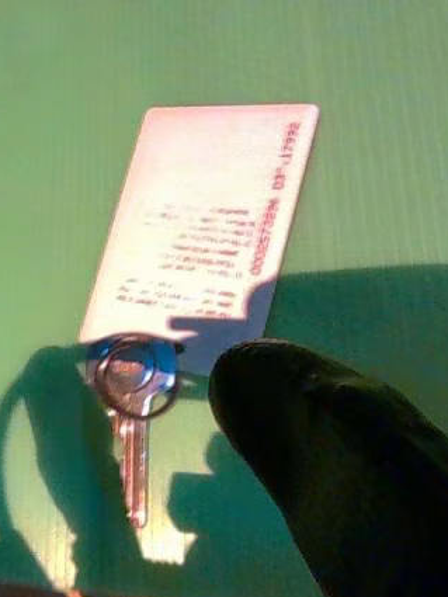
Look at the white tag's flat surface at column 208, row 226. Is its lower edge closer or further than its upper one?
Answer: Closer.
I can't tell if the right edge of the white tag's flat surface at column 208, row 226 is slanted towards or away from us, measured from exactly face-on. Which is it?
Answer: Towards.
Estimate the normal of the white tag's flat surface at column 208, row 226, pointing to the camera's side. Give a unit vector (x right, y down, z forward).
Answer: [-0.14, -0.28, -0.95]
